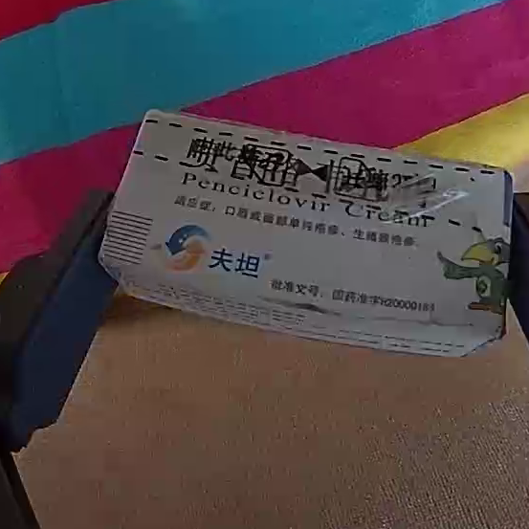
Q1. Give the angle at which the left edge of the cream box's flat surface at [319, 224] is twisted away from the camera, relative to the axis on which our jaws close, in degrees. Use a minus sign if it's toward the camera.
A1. -3

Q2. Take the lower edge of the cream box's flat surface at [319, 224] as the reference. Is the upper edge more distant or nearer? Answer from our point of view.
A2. More distant

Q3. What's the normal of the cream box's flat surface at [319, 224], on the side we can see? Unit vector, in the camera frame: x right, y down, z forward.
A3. [-0.01, -0.27, -0.96]

